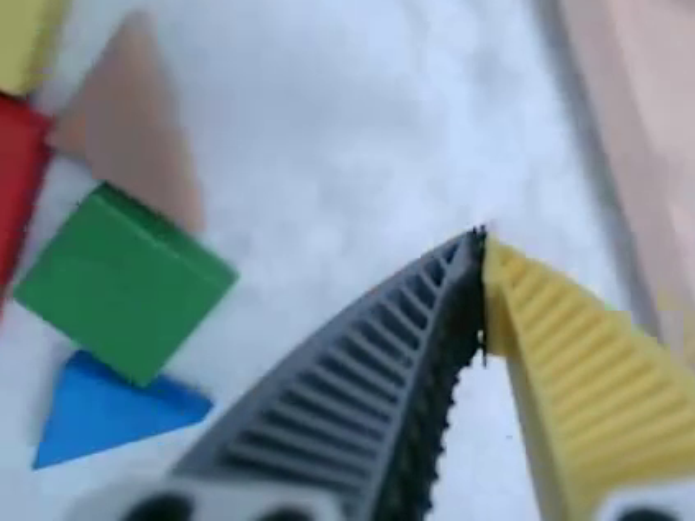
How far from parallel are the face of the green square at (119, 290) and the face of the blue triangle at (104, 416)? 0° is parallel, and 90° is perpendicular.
1 degree

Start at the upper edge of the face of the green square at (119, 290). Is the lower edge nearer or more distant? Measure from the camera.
more distant

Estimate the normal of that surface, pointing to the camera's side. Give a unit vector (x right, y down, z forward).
x=-0.21, y=0.46, z=-0.86

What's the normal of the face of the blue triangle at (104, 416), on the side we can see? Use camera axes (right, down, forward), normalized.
x=-0.22, y=0.47, z=-0.86

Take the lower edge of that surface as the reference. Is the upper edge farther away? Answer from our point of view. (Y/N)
N

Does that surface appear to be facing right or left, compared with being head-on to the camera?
left

